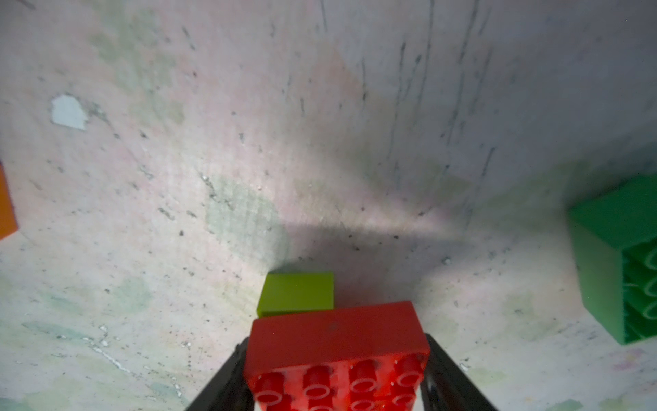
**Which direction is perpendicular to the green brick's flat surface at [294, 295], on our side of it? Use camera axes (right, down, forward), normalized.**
(0.02, -0.88, -0.48)

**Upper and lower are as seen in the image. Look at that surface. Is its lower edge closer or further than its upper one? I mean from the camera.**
Closer

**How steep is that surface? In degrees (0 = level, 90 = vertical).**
86°

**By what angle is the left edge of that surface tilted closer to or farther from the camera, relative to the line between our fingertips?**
Closer to the camera by 1°

